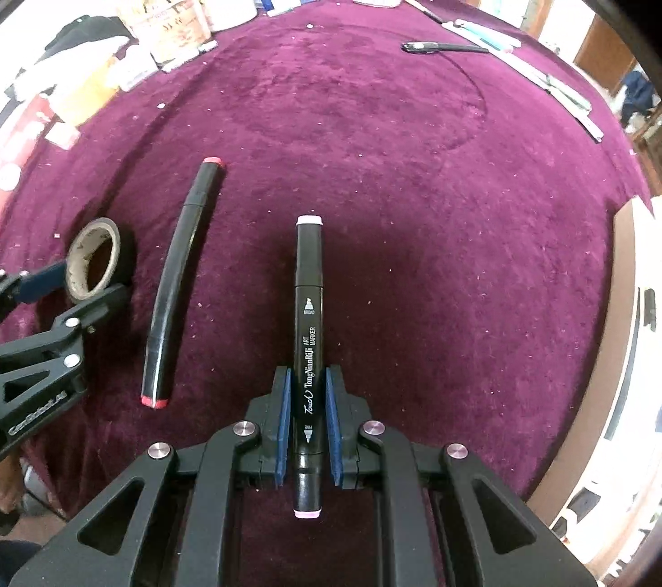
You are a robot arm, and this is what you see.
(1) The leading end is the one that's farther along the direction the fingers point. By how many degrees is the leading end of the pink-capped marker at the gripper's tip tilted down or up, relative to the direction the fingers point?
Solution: up by 63°
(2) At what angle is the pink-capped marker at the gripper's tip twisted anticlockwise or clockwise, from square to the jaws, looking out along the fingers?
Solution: clockwise by 1°
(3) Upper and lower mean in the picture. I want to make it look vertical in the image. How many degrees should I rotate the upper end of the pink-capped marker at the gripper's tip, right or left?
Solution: turn it left by 1°
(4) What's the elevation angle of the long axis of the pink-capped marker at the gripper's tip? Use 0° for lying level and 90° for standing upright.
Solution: 1°
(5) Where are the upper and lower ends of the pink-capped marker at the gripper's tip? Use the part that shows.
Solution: (309, 215) and (305, 519)
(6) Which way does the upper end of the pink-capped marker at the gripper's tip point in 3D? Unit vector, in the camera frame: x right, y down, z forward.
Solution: (-0.01, -0.97, 0.25)
